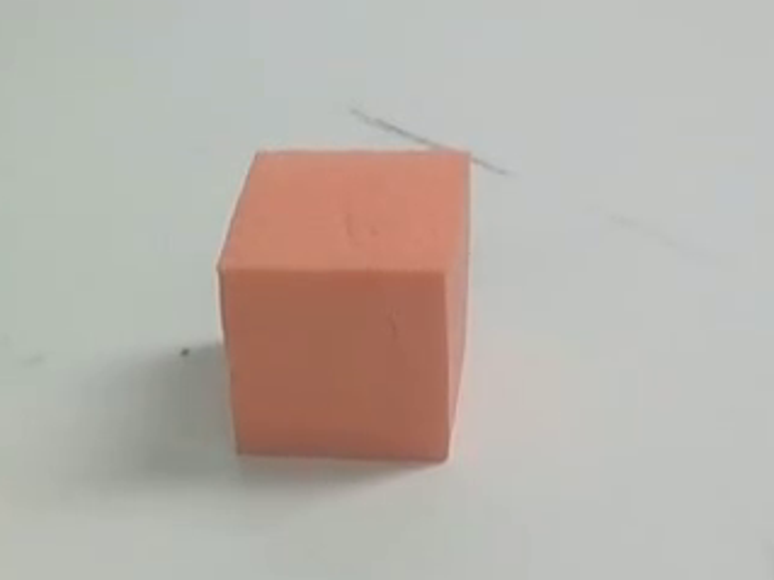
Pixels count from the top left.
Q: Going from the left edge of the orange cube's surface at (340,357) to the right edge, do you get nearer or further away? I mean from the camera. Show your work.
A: Normal (right, down, forward): [-0.13, 0.59, -0.79]
Result: Nearer.
